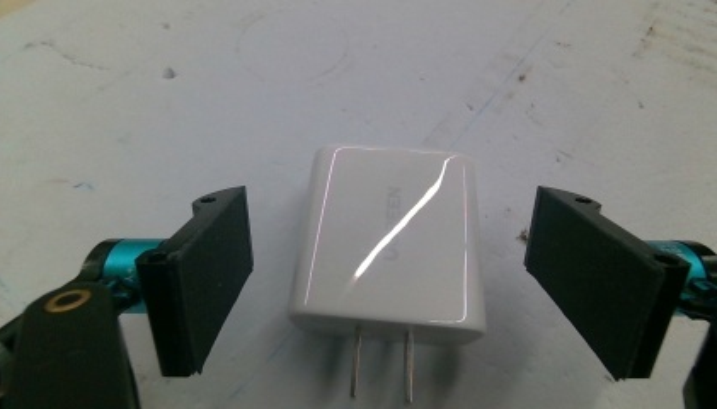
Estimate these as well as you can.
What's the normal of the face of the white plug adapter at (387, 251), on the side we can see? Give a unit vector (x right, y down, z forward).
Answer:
[0.01, -0.48, -0.88]
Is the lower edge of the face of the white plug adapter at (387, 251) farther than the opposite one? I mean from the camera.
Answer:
No
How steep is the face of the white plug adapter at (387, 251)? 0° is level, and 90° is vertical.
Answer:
0°
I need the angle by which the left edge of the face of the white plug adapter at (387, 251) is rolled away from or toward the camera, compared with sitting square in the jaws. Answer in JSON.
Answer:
{"direction": "none", "degrees": 0}
